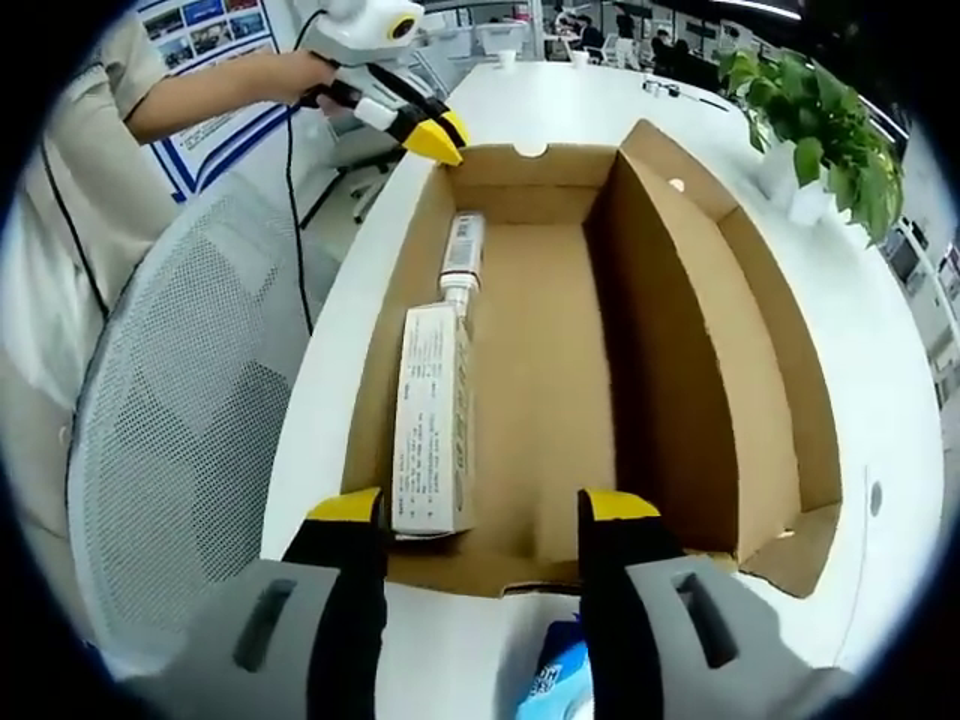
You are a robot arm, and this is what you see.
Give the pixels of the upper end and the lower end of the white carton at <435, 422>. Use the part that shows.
<444, 304> and <430, 539>
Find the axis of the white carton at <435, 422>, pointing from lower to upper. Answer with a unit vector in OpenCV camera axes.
[0.01, -0.88, 0.47]
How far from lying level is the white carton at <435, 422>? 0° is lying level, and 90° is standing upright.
0 degrees
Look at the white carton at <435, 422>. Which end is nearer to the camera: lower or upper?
lower
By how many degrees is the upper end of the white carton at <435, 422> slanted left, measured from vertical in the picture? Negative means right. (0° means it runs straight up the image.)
-3
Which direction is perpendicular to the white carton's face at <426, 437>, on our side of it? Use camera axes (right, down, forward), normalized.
[-0.06, -0.47, -0.88]
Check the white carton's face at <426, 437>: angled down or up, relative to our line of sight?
up
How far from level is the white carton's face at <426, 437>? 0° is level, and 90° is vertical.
4 degrees
